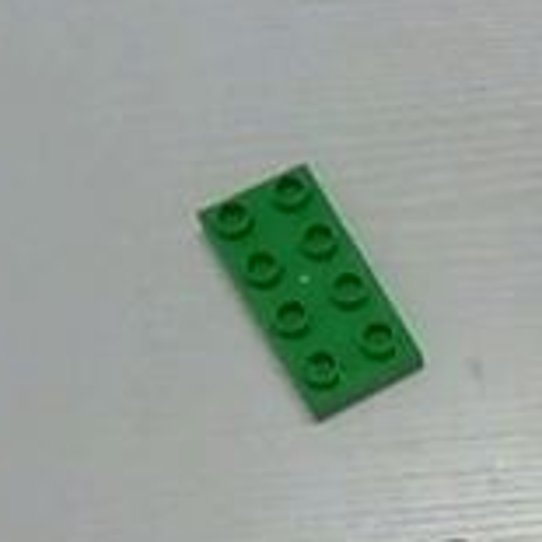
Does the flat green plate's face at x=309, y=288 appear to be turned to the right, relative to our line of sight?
No.
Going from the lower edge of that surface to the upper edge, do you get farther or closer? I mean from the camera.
Farther.
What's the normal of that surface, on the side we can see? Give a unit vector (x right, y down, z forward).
x=-0.16, y=-0.40, z=-0.90
